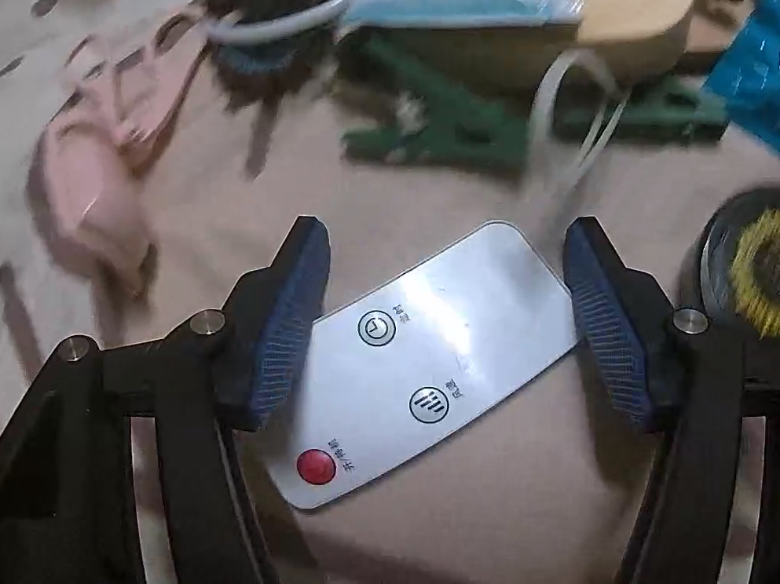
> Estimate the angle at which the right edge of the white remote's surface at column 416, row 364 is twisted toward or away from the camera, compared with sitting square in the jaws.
5 degrees toward the camera
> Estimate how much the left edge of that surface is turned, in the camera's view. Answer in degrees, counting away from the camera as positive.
8
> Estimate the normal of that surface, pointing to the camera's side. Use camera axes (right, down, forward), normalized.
x=-0.19, y=-0.21, z=-0.96
